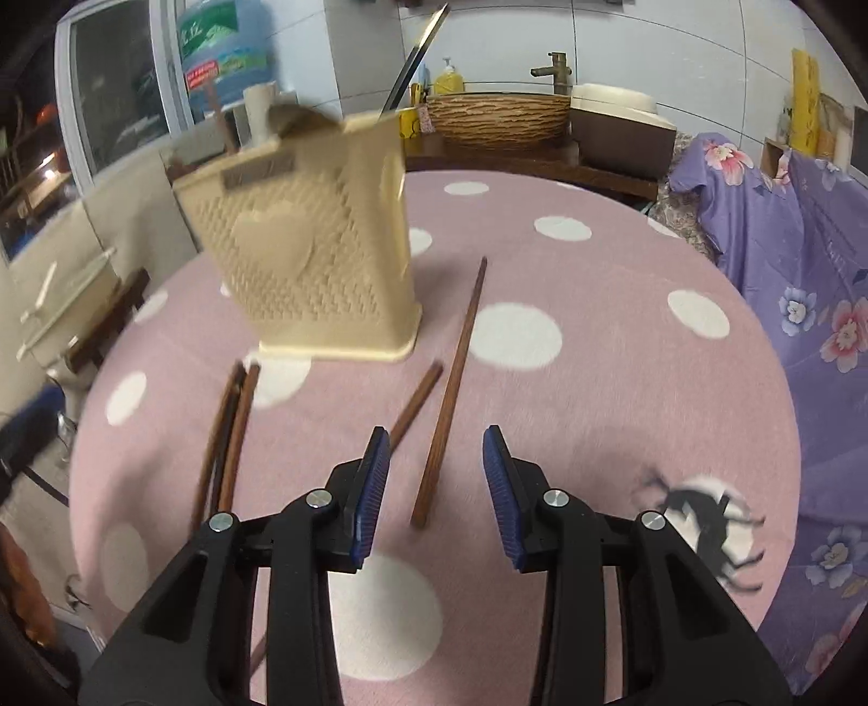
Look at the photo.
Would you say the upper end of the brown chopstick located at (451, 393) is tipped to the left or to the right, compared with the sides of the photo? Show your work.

Ends: upper (484, 257); lower (416, 527)
Result: To the right

